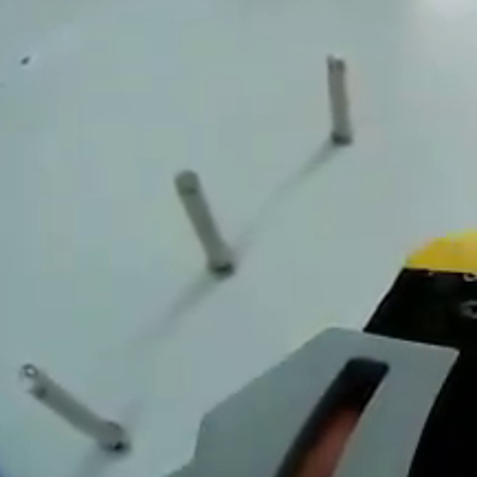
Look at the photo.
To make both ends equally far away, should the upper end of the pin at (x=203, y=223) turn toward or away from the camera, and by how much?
Turn it away from the camera by 44 deg.
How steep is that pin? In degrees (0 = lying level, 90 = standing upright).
88 deg.
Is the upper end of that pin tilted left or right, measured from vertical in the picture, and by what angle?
Left by 24 deg.
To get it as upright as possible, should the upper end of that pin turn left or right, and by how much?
Turn it left by 1 deg.
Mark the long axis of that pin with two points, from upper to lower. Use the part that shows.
(x=183, y=171) and (x=227, y=273)
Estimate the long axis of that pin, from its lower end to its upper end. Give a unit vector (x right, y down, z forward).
[-0.24, -0.65, -0.72]
